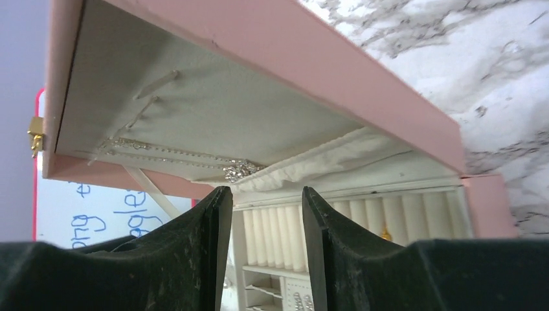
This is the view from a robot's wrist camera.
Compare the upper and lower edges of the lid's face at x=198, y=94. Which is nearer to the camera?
Upper
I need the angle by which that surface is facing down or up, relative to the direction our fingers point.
23 degrees down
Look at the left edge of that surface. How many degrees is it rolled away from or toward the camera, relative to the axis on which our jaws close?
3 degrees away
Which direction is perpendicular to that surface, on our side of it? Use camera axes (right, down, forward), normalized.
(-0.05, 0.96, -0.29)
